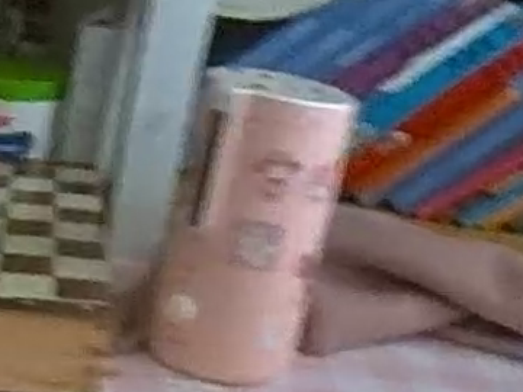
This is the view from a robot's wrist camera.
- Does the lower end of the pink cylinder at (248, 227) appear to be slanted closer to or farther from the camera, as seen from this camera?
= farther
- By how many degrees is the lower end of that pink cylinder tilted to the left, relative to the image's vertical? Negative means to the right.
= 13
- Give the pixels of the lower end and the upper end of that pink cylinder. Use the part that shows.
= (214, 381) and (286, 75)
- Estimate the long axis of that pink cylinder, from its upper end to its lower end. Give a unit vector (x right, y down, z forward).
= (-0.21, 0.94, 0.26)
